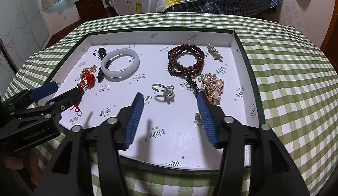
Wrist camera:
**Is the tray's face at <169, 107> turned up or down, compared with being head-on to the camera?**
Up

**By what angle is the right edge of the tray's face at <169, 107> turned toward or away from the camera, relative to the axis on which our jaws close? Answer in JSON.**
{"direction": "toward", "degrees": 5}

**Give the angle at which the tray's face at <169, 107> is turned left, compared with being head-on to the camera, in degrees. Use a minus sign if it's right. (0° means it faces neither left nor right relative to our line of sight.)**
6

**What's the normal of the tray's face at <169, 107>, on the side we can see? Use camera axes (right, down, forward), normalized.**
[-0.10, -0.51, -0.85]

